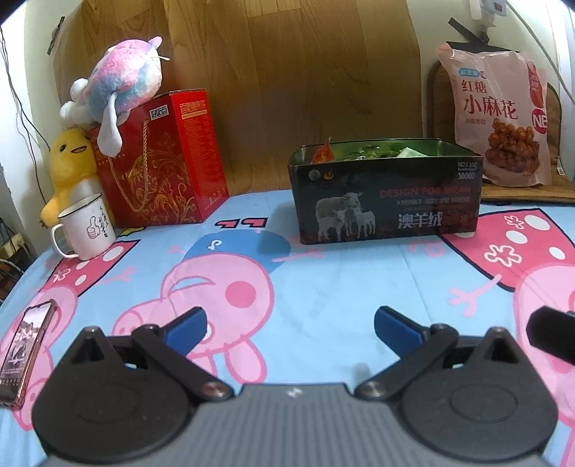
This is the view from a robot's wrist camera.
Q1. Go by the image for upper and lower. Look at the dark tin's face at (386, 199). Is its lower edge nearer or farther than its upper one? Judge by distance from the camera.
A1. Farther.

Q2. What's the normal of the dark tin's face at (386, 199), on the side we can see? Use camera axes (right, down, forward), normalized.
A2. [-0.13, 0.46, -0.88]

